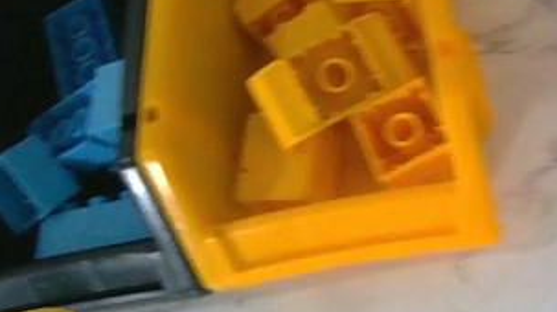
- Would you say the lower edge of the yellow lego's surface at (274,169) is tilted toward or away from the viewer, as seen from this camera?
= toward
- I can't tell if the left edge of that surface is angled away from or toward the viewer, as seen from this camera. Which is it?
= away
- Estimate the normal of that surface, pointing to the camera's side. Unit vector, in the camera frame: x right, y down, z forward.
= (-0.42, -0.33, -0.85)
